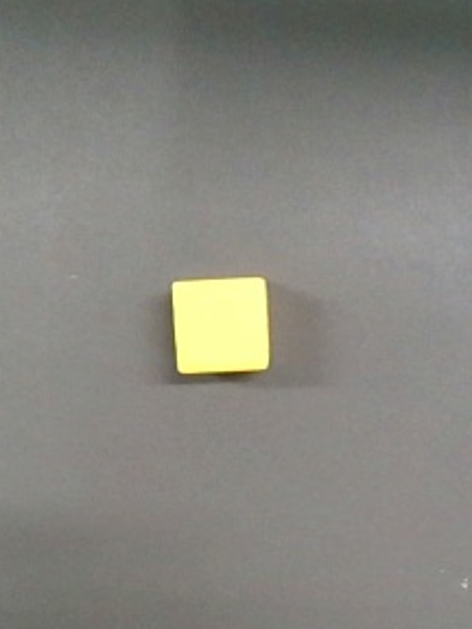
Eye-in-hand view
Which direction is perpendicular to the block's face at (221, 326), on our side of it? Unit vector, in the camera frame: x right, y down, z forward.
(0.01, -0.03, -1.00)

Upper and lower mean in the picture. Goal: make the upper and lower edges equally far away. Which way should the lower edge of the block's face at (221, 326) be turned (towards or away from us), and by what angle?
Turn it 1 degree away from us

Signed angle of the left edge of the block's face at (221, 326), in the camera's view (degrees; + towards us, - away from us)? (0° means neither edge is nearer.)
-1

